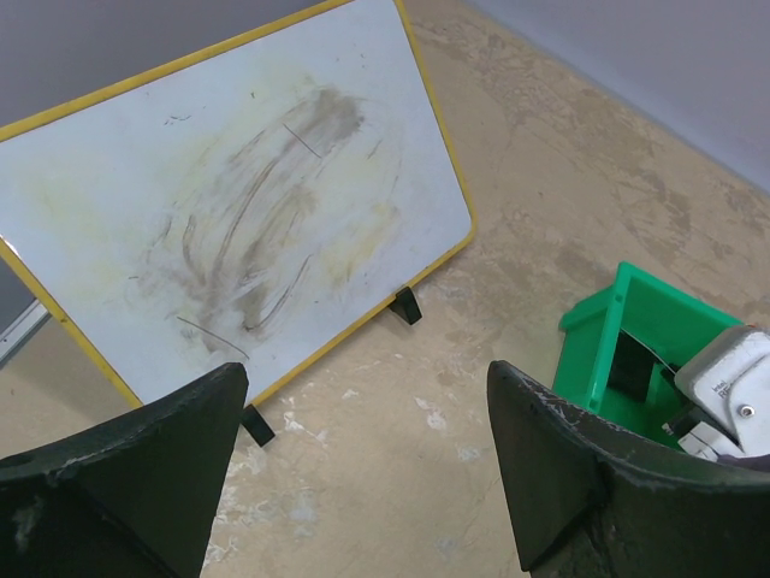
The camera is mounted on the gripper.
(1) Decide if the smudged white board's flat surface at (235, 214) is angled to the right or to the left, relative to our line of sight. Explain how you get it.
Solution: Normal (right, down, forward): x=0.55, y=0.16, z=-0.82
Result: to the right
